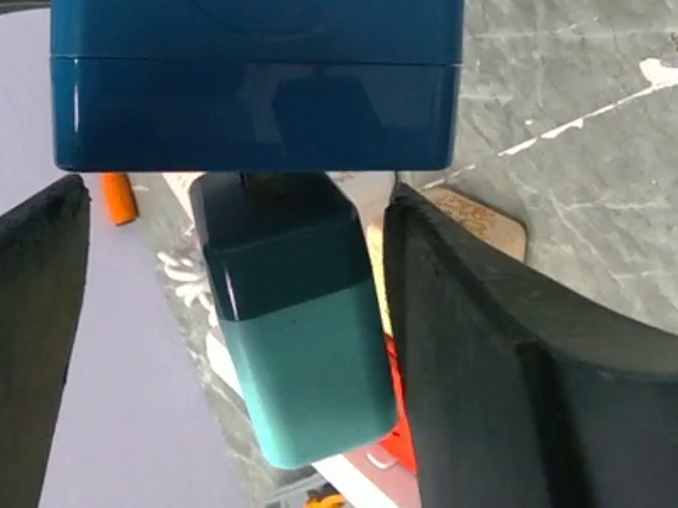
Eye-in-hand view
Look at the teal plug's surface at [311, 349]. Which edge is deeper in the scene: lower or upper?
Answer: Lower.
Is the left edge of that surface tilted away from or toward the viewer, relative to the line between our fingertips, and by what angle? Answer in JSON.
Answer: {"direction": "toward", "degrees": 6}
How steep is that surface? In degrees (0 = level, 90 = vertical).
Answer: 61°.
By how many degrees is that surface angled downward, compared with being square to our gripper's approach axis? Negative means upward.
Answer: -38
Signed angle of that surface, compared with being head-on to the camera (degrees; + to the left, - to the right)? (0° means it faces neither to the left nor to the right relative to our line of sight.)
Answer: -11
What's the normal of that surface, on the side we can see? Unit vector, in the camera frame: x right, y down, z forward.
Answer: [0.20, 0.41, -0.89]
